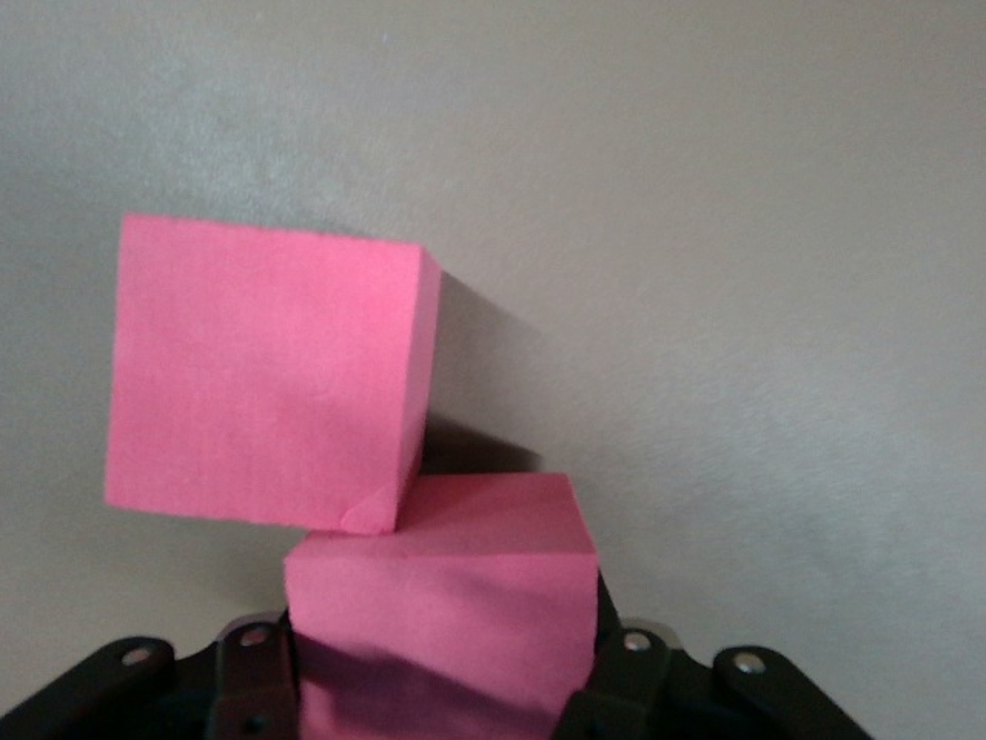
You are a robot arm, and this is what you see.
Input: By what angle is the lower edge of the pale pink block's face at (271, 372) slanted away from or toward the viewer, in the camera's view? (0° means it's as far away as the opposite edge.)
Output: 5 degrees away
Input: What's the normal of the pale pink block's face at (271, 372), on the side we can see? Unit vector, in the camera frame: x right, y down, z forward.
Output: (0.02, 0.07, -1.00)
